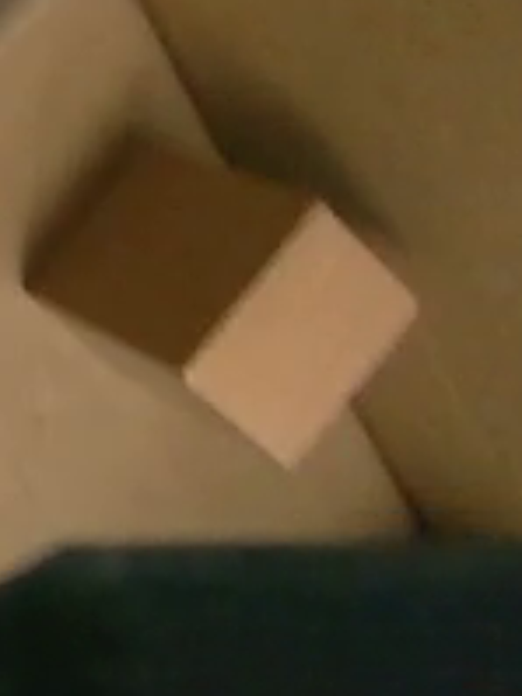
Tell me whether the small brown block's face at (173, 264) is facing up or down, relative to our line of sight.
Up.
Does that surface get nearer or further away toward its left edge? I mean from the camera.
Further away.
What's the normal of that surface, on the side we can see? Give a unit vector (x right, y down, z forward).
(-0.43, -0.46, -0.78)
